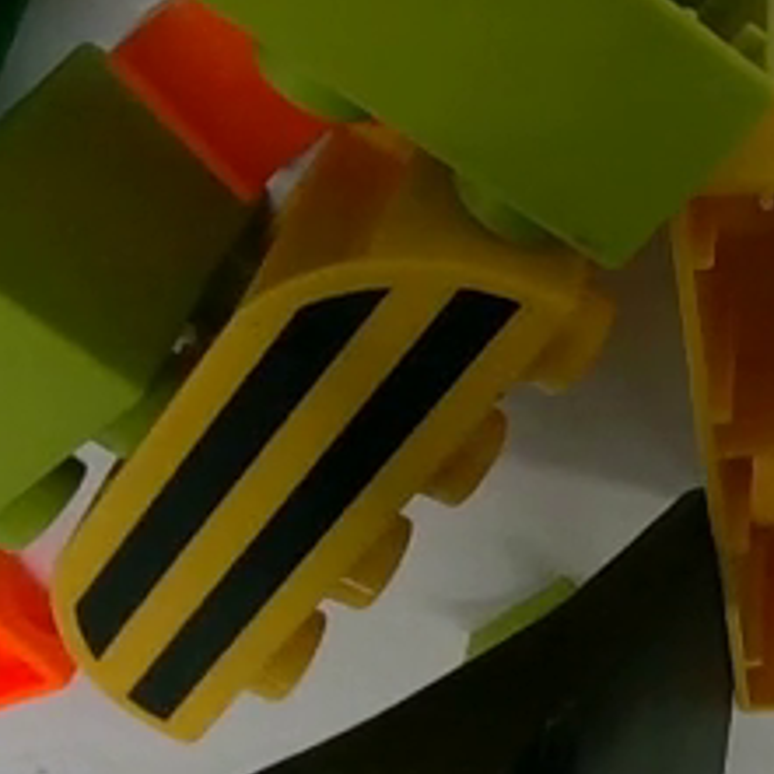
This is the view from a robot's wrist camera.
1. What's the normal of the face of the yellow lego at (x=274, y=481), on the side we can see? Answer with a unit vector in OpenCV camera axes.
x=-0.14, y=0.60, z=-0.78
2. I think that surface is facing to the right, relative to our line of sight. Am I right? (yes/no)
No
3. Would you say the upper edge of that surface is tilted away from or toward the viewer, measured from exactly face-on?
Toward
